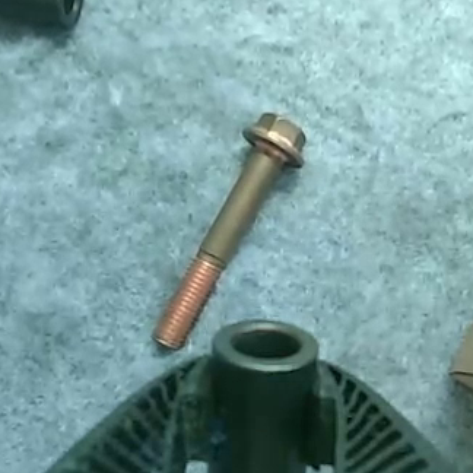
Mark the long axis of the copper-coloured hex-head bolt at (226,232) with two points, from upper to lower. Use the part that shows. (290,120) and (162,345)
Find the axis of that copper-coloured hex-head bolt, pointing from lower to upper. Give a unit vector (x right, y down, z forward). x=0.49, y=-0.87, z=0.06
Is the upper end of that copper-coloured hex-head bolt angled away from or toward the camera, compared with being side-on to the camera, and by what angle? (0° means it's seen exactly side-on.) 3° away
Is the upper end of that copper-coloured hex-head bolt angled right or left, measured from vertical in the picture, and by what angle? 30° right
